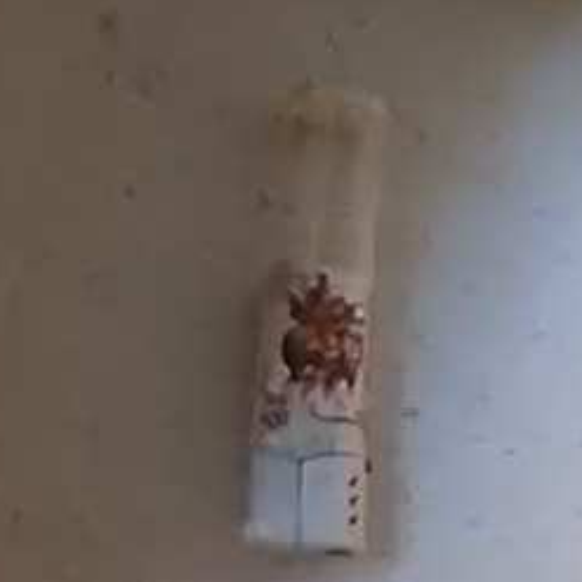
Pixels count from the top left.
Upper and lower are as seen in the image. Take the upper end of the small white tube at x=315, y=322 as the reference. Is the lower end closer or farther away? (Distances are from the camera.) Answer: Closer.
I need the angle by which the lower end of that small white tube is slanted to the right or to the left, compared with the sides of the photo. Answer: 3 degrees to the left.
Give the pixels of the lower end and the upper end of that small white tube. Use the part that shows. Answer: x=307, y=552 and x=334, y=91
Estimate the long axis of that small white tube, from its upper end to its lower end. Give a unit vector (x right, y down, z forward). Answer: x=-0.08, y=0.91, z=-0.41
